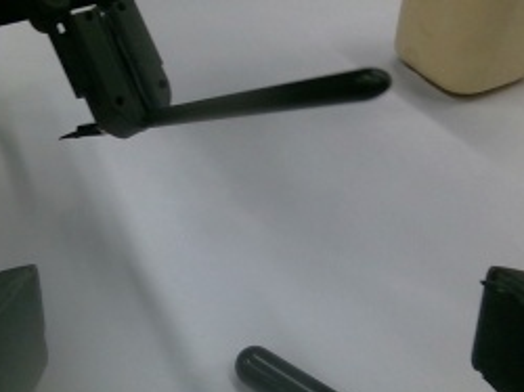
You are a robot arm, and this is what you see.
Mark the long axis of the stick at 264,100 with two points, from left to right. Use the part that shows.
146,118 and 391,81
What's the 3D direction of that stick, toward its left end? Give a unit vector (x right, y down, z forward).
[-0.60, -0.08, 0.79]
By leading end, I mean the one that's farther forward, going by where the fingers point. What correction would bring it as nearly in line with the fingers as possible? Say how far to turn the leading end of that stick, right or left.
turn it 32 deg right
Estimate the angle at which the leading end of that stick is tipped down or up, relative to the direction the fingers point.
6 deg down
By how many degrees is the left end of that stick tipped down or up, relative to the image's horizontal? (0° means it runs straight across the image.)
9 deg down
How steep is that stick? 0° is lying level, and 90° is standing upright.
28 deg
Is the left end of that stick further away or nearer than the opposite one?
further away
